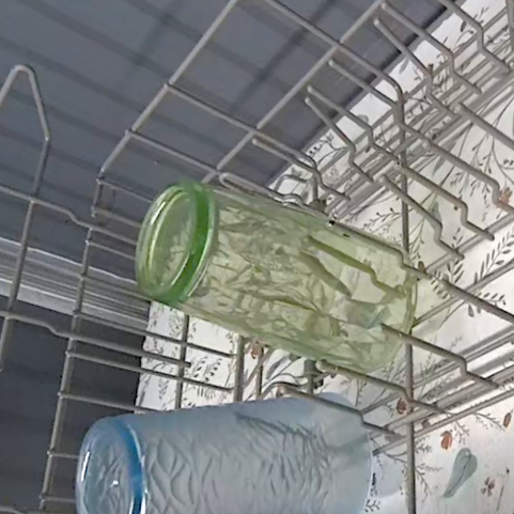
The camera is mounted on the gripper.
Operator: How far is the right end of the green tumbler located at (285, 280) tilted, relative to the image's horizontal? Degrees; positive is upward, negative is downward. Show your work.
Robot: Ends: right (414, 326); left (141, 229)
Result: -19
